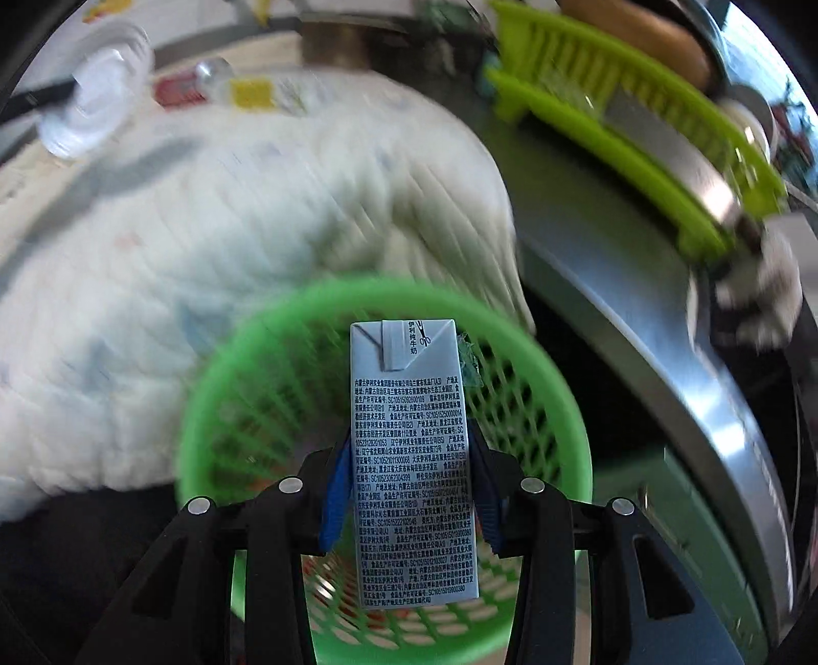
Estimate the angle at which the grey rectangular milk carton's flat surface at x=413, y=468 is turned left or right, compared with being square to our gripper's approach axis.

4 degrees right.

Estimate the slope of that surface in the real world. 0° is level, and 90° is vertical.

10 degrees.

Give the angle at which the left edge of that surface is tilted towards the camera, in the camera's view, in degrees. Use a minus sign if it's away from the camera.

4

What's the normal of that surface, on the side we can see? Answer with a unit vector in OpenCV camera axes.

[0.06, -0.41, -0.91]

